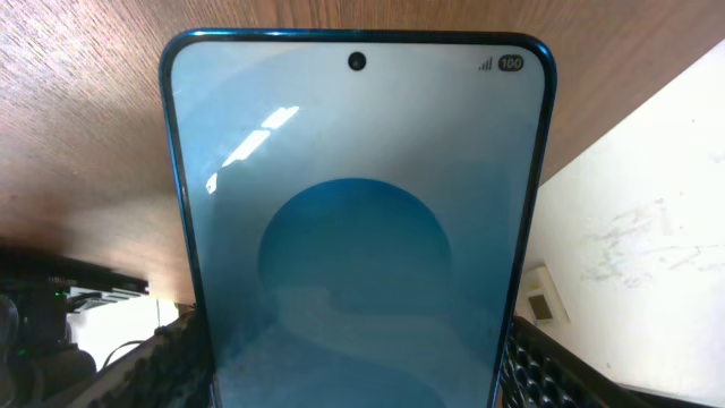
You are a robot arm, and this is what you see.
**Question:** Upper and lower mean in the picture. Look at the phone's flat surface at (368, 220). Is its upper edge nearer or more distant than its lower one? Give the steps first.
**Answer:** Normal (right, down, forward): x=-0.01, y=0.33, z=-0.94
Result: Nearer

